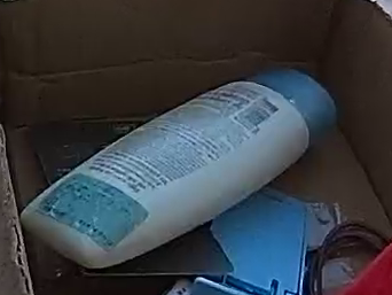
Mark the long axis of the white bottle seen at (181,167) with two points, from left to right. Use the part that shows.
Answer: (37,251) and (322,83)
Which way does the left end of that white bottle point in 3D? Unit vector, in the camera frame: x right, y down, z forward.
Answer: [-0.65, 0.37, -0.66]
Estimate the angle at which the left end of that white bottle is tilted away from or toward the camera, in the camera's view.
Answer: Toward by 42°
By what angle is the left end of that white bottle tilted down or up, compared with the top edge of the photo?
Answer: Down by 30°
